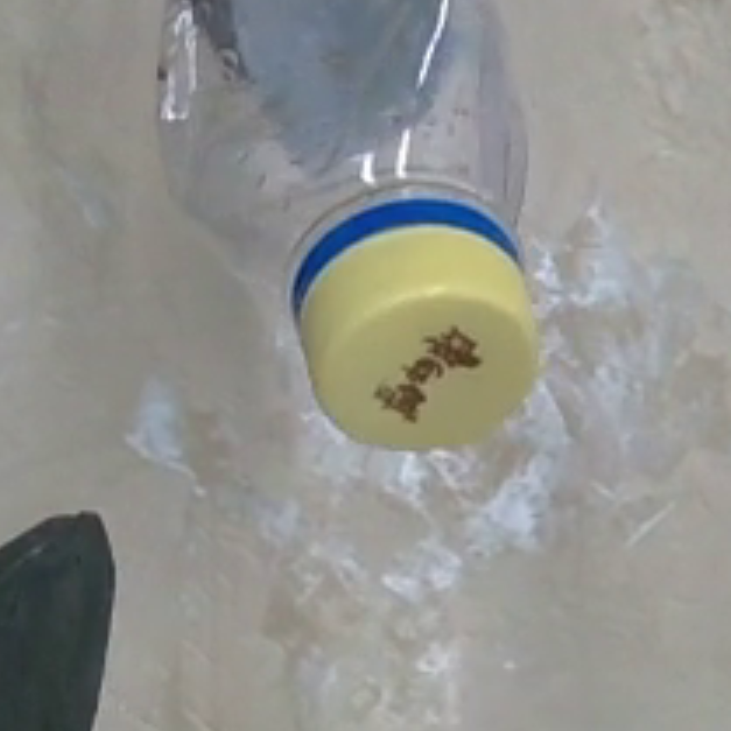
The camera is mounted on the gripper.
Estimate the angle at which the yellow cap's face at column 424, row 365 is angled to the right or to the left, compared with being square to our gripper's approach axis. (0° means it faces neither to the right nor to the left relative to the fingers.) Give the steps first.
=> Normal (right, down, forward): [0.13, 0.64, -0.76]
Fingers: [0.04, -0.76, 0.65]
Result: right by 10 degrees
